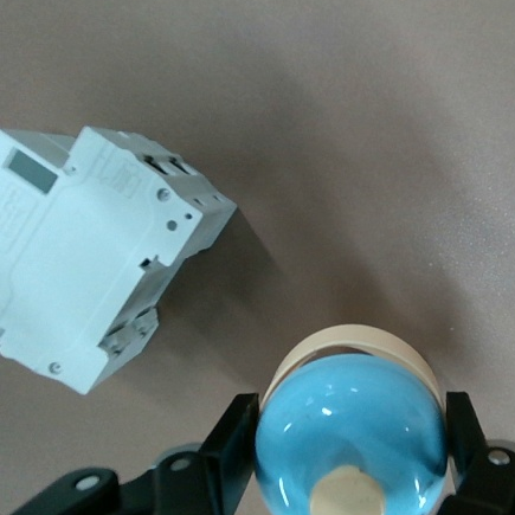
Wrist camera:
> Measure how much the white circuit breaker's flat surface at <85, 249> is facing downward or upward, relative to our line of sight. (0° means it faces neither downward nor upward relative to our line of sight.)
Downward by 11 degrees
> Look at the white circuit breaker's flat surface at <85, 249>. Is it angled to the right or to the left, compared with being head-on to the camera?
To the left
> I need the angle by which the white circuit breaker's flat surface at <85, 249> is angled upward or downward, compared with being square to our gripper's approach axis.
Downward by 2 degrees
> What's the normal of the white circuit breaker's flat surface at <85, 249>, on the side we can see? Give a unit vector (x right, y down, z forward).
x=-0.24, y=0.18, z=-0.95
